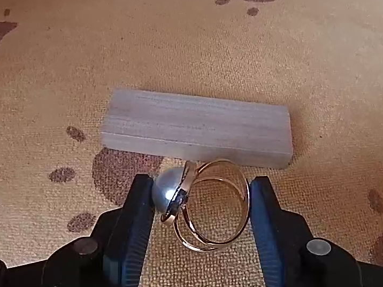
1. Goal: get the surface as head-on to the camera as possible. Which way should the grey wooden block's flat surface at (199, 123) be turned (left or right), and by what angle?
Turn it 2 degrees left.
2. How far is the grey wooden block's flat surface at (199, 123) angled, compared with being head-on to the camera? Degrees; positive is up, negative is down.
36
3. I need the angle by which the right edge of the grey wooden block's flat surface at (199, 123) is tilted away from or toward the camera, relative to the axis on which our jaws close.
1 degree away.
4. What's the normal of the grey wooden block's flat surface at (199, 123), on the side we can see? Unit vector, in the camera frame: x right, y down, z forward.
[0.01, -0.54, -0.84]
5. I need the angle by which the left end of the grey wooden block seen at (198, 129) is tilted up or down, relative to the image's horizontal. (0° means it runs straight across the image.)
8 degrees up.
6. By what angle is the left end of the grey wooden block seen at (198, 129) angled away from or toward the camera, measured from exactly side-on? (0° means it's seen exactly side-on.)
4 degrees away.
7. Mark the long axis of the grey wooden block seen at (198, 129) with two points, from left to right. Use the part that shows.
(103, 114) and (293, 141)
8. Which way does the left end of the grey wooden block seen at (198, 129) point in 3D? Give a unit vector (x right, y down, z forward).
[-0.99, -0.14, 0.09]
